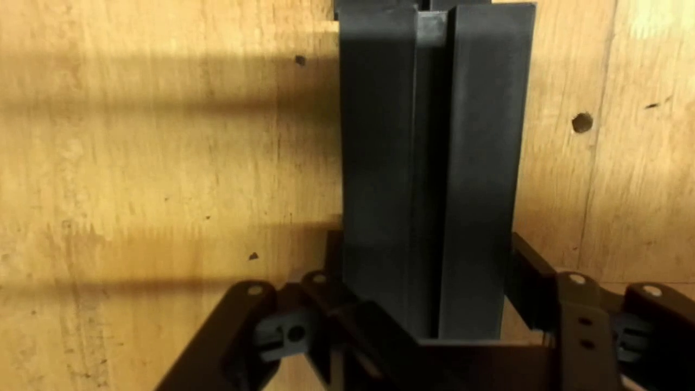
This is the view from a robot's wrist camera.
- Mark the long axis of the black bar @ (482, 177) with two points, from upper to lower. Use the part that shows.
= (493, 3) and (473, 343)
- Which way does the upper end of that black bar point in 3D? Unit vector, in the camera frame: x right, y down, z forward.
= (-0.06, -0.94, -0.35)
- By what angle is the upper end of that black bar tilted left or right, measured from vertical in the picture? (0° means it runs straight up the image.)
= 3° right
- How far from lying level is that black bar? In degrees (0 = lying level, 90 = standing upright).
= 9°
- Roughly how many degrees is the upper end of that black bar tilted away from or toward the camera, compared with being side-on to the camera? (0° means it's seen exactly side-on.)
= 21° toward the camera
